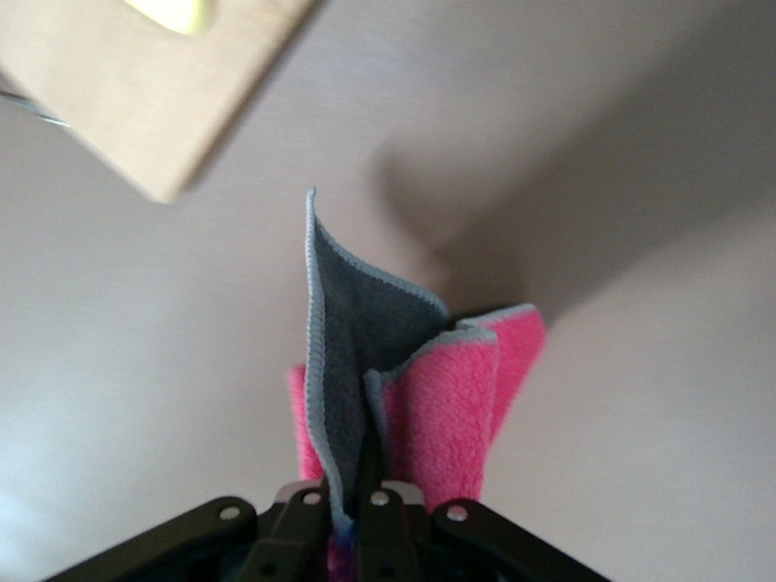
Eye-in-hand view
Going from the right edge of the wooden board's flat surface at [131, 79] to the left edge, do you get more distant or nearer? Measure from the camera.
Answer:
more distant
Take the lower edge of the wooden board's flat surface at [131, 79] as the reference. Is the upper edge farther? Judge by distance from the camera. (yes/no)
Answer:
no
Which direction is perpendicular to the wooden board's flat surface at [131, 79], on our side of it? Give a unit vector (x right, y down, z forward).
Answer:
x=-0.16, y=0.57, z=-0.81
